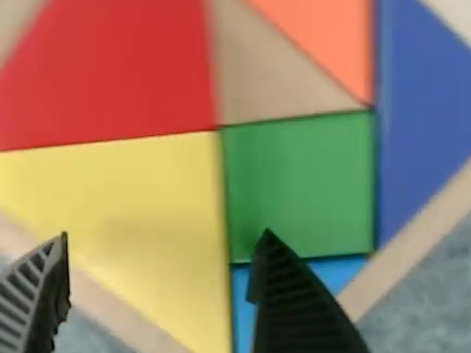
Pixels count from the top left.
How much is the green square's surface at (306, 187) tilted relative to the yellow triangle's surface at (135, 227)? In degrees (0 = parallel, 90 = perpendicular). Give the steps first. Normal (right, down, forward): [0.22, 0.27, -0.94]
Other normal: [0.22, 0.24, -0.94]
Result: 1°
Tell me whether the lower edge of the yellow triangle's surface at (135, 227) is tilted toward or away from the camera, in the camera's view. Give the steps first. Normal (right, down, forward): [0.22, 0.24, -0.94]
Result: away
